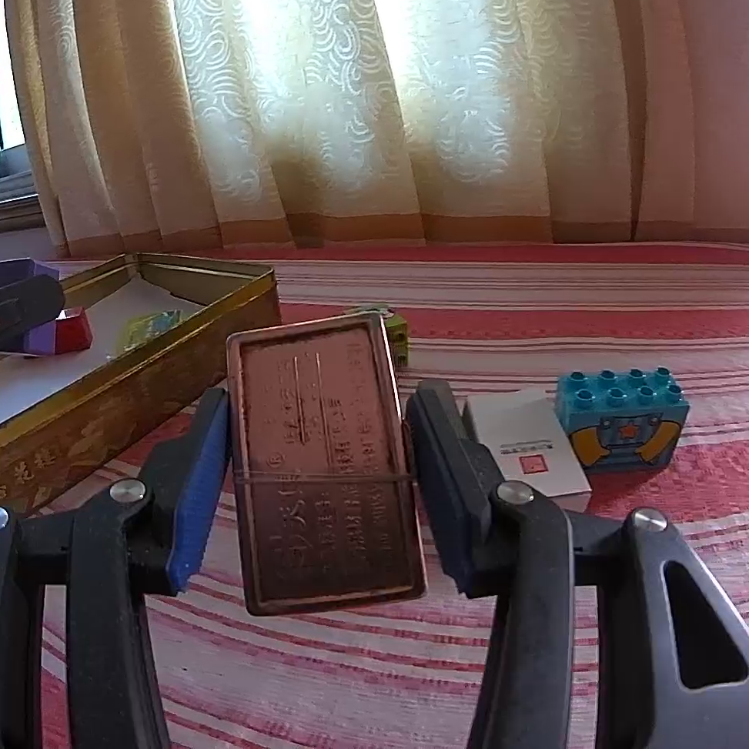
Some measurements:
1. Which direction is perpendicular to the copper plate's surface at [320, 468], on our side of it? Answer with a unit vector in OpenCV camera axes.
(-0.03, -0.39, -0.92)
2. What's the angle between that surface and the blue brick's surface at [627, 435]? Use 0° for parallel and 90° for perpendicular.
52°
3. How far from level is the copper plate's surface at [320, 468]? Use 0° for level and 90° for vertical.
35°
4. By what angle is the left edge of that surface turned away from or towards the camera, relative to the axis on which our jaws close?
away from the camera by 8°
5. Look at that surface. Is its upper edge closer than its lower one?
no
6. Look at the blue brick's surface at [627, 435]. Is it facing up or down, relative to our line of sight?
down
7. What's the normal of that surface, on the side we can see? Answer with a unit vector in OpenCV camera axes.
(-0.15, 0.47, -0.87)
